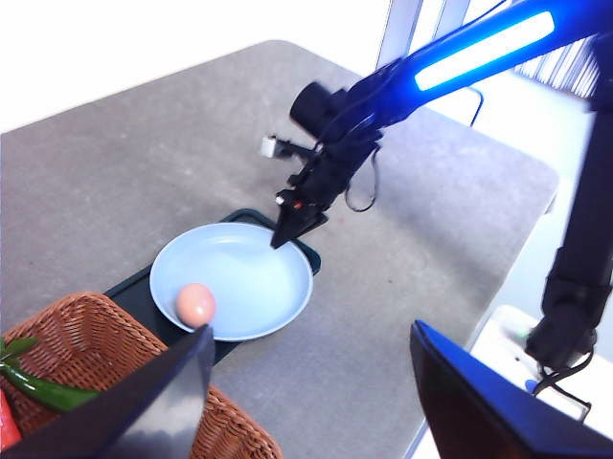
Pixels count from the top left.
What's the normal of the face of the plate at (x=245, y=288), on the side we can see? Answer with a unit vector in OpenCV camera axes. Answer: [0.13, -0.70, -0.70]
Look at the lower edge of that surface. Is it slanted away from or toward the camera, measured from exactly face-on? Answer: toward
